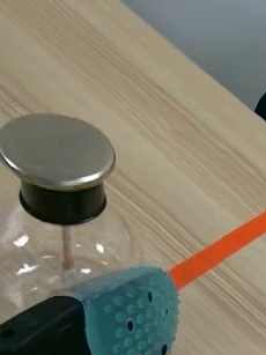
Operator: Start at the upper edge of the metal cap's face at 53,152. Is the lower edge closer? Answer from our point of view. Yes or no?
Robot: Yes
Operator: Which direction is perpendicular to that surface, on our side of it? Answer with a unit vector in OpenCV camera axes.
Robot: (0.08, -0.69, -0.72)
